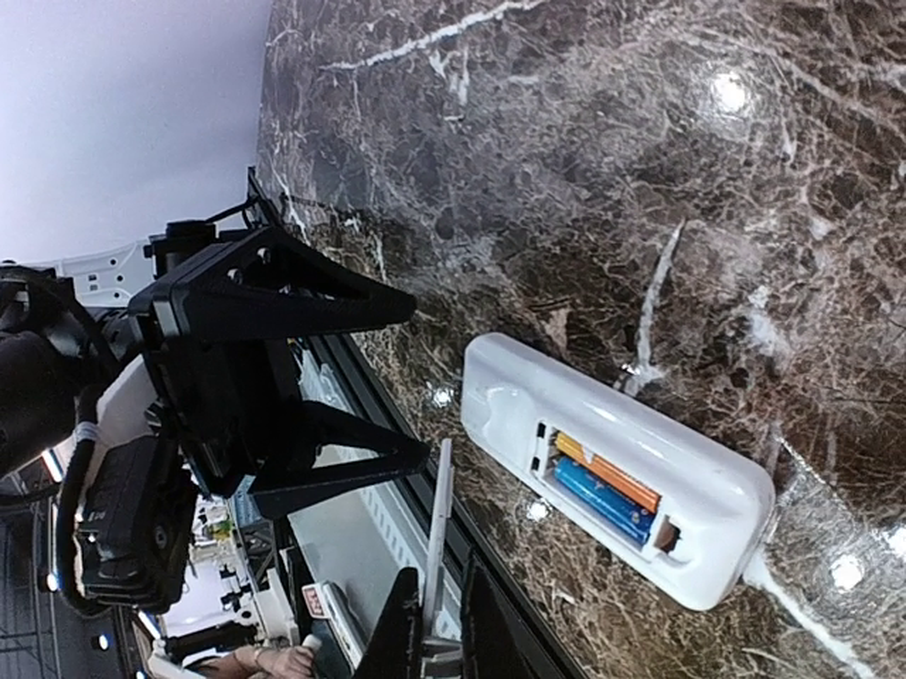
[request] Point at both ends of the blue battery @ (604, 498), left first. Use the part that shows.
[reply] (557, 462) and (651, 534)
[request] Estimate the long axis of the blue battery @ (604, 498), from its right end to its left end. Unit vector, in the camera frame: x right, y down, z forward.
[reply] x=-0.50, y=-0.32, z=0.81
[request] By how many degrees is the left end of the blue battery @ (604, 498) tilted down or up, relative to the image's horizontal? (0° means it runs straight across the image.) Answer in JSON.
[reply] {"direction": "up", "degrees": 38}
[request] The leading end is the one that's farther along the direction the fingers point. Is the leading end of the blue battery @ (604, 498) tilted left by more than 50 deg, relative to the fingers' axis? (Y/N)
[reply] N
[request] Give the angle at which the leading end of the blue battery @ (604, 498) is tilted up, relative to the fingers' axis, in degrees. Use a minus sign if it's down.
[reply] -4
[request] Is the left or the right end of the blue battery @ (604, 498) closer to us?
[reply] right
